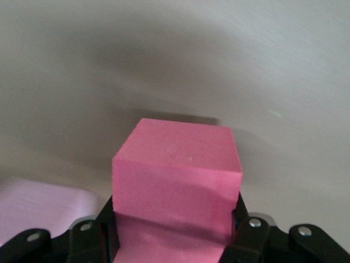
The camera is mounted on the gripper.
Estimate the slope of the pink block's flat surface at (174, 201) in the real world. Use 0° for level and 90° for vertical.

2°

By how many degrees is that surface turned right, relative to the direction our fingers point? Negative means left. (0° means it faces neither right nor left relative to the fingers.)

-2

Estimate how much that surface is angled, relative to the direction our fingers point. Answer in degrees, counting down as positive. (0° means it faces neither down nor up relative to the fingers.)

9

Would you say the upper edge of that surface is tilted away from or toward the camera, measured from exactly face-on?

Toward the camera

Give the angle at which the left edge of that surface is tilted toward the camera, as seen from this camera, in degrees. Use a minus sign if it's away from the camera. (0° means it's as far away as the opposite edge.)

-6

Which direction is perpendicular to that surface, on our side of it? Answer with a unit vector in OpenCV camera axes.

x=-0.09, y=0.37, z=-0.92

